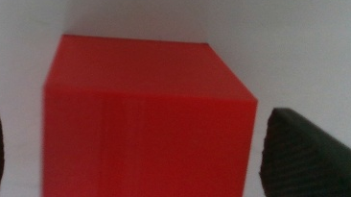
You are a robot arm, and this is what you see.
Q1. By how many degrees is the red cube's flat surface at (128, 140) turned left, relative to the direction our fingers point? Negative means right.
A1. -3

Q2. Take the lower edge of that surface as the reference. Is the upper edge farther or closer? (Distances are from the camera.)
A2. closer

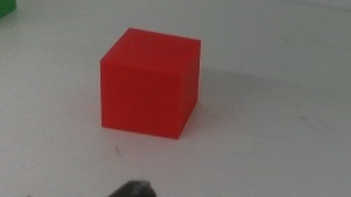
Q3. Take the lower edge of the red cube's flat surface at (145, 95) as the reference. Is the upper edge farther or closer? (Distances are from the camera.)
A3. closer

